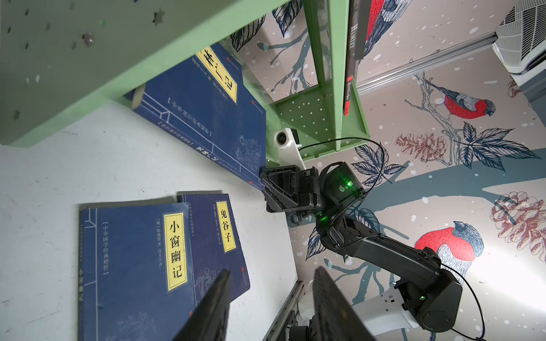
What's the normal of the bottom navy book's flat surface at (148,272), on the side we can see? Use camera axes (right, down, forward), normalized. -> [0.92, -0.26, -0.31]
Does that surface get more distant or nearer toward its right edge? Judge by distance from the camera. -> more distant
